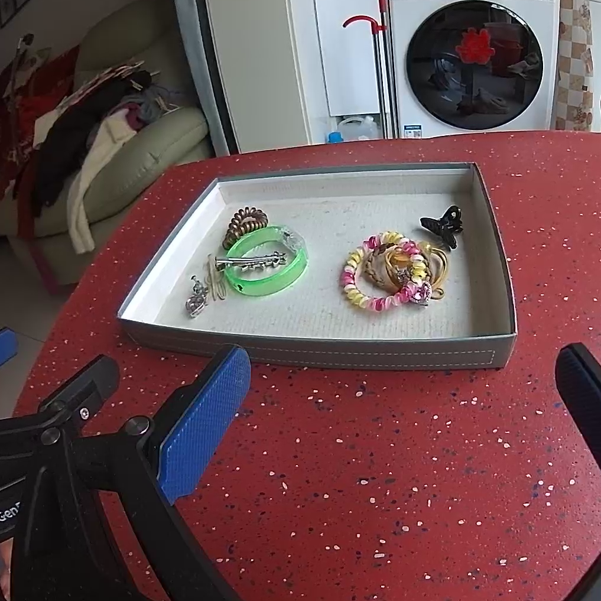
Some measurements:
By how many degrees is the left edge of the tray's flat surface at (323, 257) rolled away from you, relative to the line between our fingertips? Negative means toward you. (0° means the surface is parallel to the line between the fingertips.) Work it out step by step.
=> Normal (right, down, forward): x=-0.24, y=-0.66, z=-0.71
Line between the fingertips: x=0.96, y=0.02, z=-0.27
Result: 3
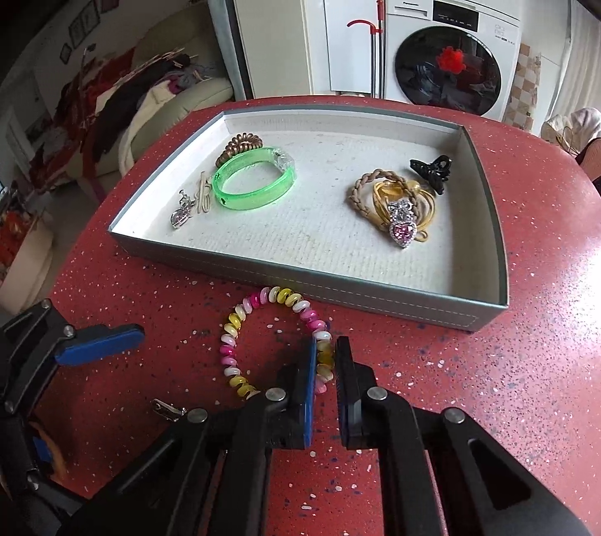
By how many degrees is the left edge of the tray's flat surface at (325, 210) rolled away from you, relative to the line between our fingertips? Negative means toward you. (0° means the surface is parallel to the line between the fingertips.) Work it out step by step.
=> Normal (right, down, forward): x=-0.15, y=-0.54, z=-0.83
Line between the fingertips: x=1.00, y=0.00, z=-0.09
Result: 4
